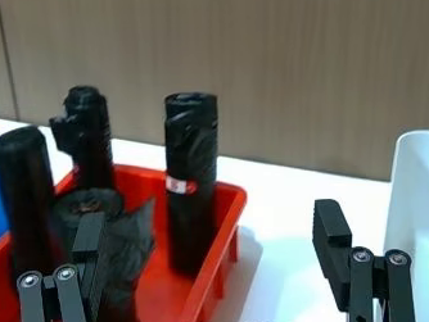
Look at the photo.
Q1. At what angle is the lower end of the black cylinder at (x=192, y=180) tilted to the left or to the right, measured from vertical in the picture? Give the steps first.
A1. Ends: lower (x=190, y=273); upper (x=194, y=93)
Result: 1 degree left

